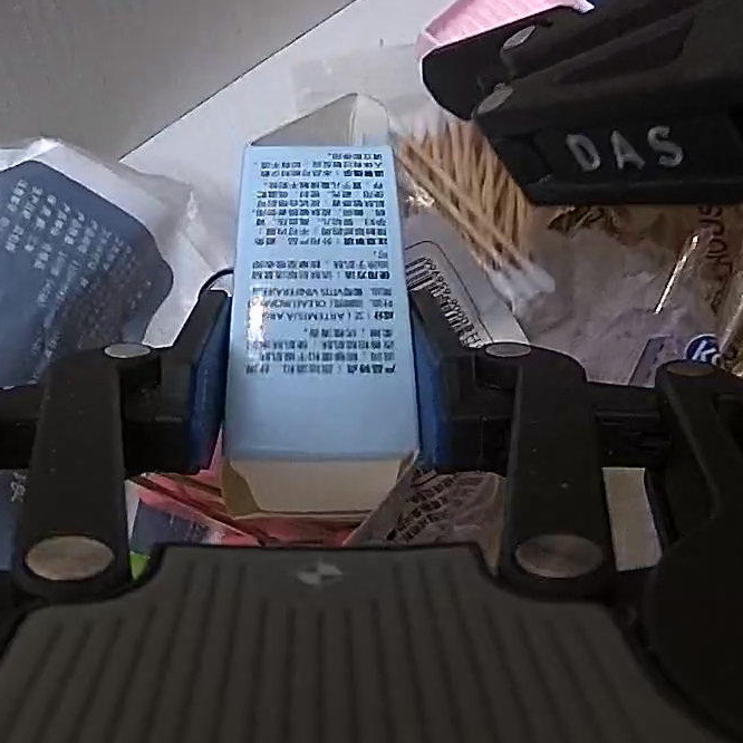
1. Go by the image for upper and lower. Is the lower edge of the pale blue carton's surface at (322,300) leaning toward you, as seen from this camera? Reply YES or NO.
YES
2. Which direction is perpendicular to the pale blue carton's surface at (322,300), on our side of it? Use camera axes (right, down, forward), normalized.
x=0.02, y=-0.43, z=-0.90
